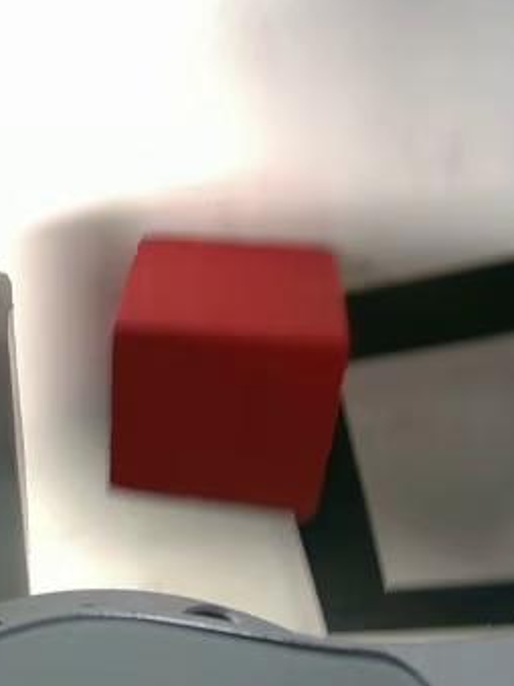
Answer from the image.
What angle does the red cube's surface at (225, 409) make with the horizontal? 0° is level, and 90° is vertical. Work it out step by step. Normal (right, down, forward): (0.00, 0.48, -0.88)
Up: (-0.01, 0.51, -0.86)
Result: 2°
